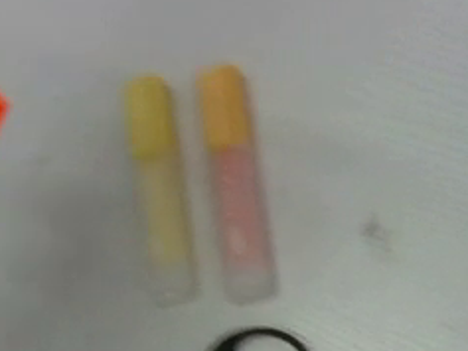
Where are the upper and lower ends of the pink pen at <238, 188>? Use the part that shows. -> <221, 66> and <252, 301>
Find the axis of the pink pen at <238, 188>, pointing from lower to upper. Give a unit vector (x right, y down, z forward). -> (-0.12, -0.95, 0.28)
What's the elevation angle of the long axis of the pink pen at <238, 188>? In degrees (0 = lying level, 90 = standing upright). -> 9°
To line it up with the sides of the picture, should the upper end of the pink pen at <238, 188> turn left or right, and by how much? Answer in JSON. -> {"turn": "right", "degrees": 7}
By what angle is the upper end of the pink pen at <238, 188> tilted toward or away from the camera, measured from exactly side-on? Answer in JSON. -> {"direction": "away", "degrees": 15}
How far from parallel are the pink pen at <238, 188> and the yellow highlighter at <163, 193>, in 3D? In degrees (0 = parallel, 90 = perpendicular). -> 4°
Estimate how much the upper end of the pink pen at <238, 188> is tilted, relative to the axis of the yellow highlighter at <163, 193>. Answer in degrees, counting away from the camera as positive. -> -4
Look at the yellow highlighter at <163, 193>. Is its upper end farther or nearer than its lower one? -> Farther
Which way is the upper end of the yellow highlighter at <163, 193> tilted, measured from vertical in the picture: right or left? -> Left
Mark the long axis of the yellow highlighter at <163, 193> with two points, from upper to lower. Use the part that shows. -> <145, 76> and <180, 301>
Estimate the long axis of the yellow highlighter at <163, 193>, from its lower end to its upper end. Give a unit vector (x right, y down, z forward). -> (-0.14, -0.93, 0.34)
